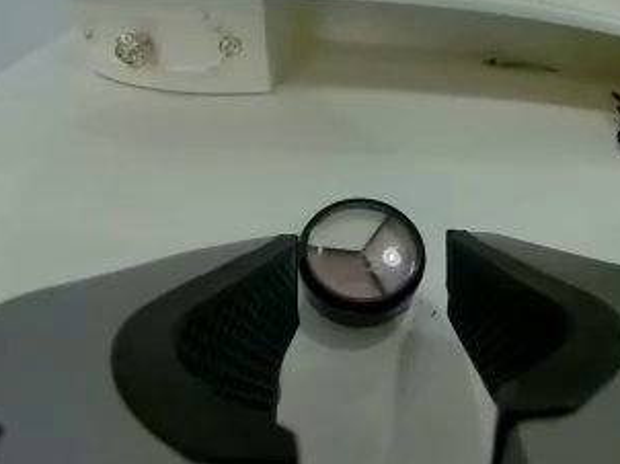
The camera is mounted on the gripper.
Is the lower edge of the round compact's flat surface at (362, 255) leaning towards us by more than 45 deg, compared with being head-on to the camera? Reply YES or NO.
NO
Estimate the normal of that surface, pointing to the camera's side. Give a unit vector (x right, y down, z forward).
(-0.04, -0.50, -0.86)
